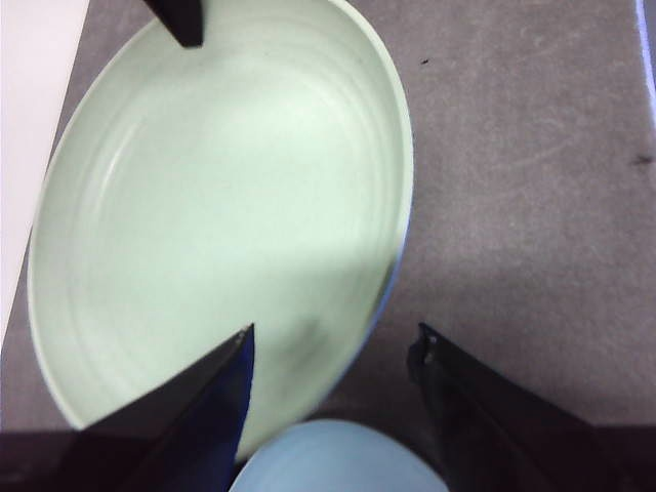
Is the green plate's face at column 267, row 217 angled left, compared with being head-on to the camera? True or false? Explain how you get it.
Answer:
Normal (right, down, forward): [-0.40, -0.12, -0.91]
Result: true
